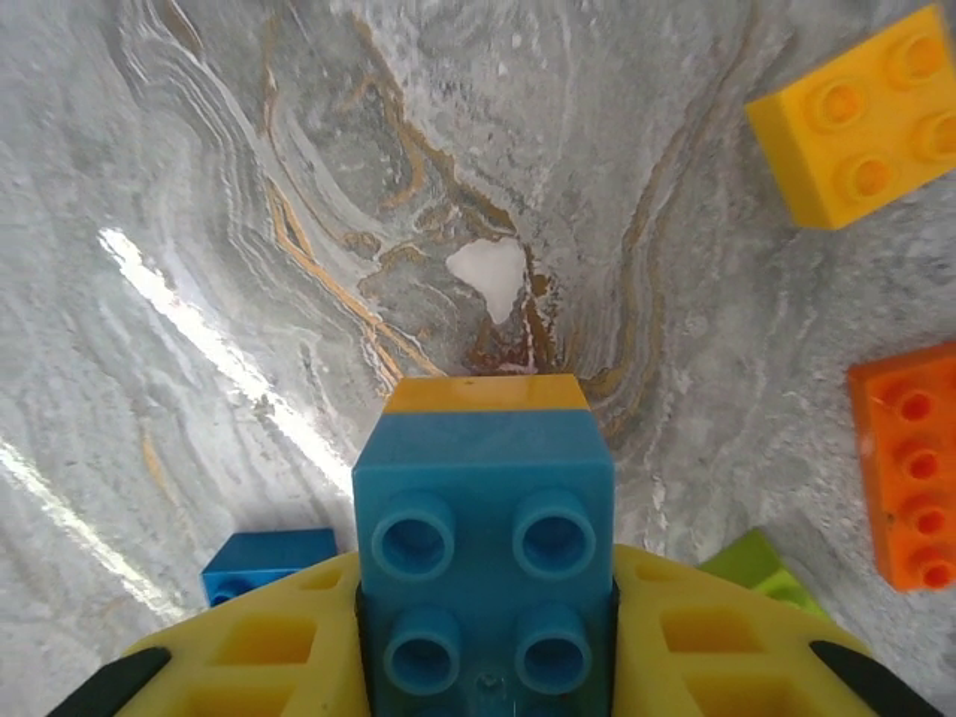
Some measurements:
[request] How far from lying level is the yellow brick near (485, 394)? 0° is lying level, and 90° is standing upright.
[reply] 4°
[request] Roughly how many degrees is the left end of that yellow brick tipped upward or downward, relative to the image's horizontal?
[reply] Downward by 2°
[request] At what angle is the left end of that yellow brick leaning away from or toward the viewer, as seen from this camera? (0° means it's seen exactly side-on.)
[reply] Toward the viewer by 1°
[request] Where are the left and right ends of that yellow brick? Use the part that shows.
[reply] (384, 397) and (587, 391)
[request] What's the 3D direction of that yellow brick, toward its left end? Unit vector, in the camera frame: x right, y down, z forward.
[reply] x=-1.00, y=0.03, z=0.00
